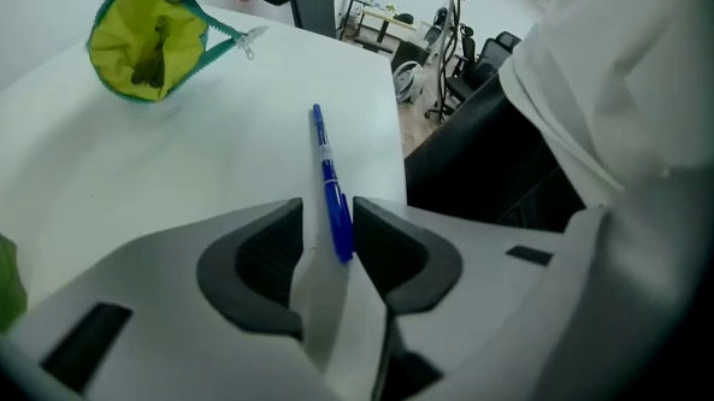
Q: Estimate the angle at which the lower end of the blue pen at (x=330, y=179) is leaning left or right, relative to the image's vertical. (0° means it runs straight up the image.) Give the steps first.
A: Ends: lower (x=348, y=262); upper (x=314, y=104)
Result: Right by 12 degrees
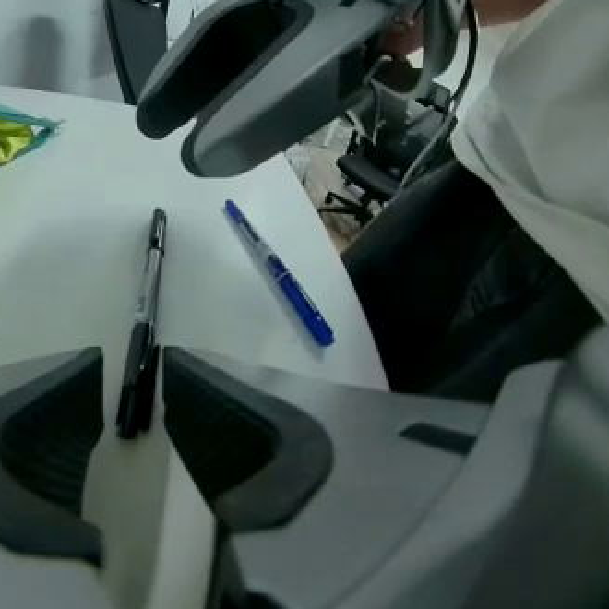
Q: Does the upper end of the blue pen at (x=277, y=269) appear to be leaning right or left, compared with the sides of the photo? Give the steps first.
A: Ends: upper (x=226, y=201); lower (x=329, y=345)
Result: Left
